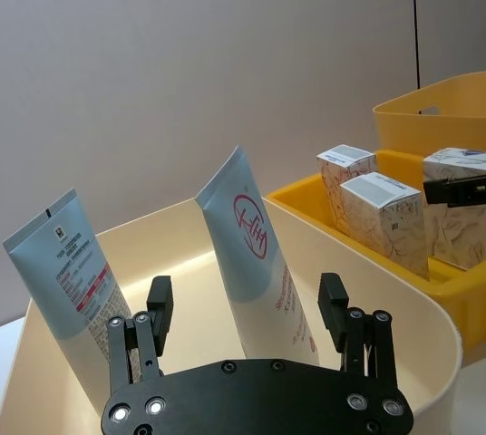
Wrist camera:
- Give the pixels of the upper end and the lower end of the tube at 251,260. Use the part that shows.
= 218,153 and 286,374
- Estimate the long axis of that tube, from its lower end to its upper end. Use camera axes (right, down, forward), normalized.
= (-0.28, -0.93, -0.25)
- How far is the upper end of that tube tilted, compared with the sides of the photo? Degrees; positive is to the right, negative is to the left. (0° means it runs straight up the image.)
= -17
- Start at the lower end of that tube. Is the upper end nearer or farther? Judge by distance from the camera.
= Nearer
